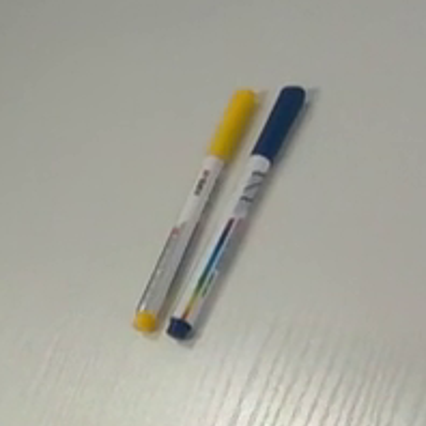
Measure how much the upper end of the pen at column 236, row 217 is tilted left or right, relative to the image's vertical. right by 25 degrees
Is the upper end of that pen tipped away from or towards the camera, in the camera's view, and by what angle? away from the camera by 24 degrees
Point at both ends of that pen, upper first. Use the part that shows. column 297, row 86 and column 178, row 340
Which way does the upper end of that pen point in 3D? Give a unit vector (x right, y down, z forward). x=0.36, y=-0.84, z=0.40
